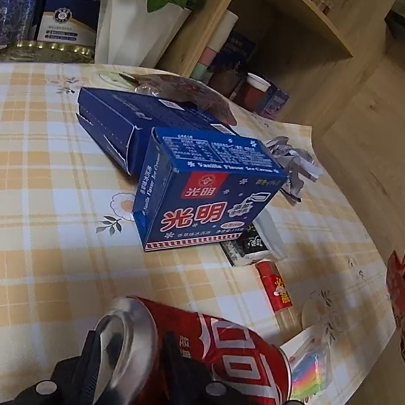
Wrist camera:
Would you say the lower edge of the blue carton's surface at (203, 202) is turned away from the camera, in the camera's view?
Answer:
yes
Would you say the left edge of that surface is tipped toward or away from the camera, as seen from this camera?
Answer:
toward
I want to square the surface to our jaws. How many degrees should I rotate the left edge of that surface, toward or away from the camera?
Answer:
turn it 13 deg away from the camera
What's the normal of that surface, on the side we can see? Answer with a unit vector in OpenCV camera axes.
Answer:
x=0.35, y=0.78, z=-0.53
